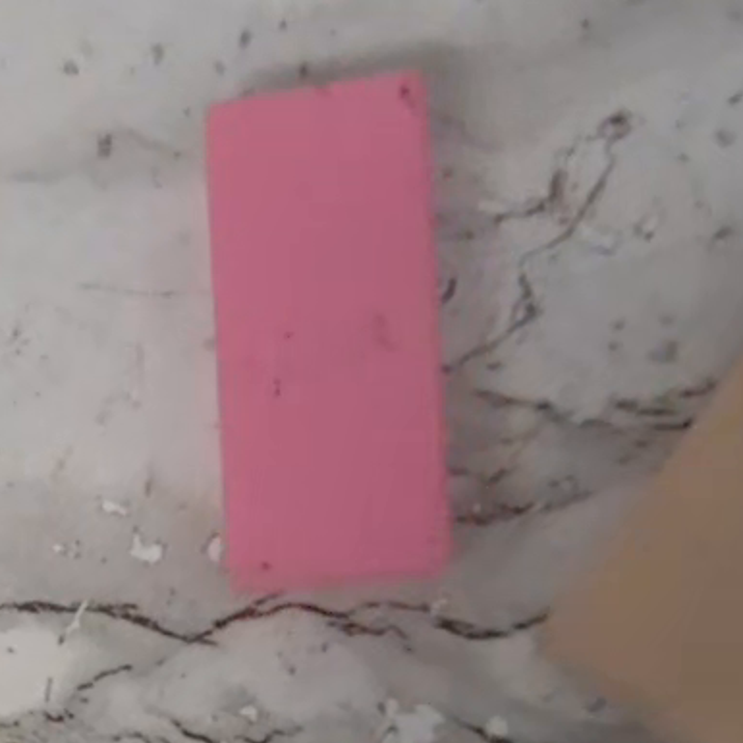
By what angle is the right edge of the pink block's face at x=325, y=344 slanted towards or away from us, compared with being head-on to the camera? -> 1° away.
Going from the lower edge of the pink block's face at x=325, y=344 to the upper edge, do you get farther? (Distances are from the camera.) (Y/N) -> Y
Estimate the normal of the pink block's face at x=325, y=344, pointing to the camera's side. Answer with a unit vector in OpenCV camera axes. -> x=0.05, y=-0.26, z=-0.96
